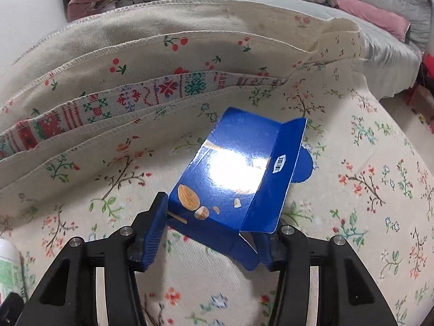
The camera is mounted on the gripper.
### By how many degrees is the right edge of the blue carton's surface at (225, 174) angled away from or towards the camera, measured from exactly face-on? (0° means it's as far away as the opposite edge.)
towards the camera by 3°

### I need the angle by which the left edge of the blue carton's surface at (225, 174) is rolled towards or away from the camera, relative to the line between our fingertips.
away from the camera by 8°

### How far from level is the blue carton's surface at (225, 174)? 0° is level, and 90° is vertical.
4°

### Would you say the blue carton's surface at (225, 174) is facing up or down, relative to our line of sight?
up

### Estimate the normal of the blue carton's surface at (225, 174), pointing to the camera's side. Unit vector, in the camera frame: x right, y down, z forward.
[-0.09, -0.54, -0.84]

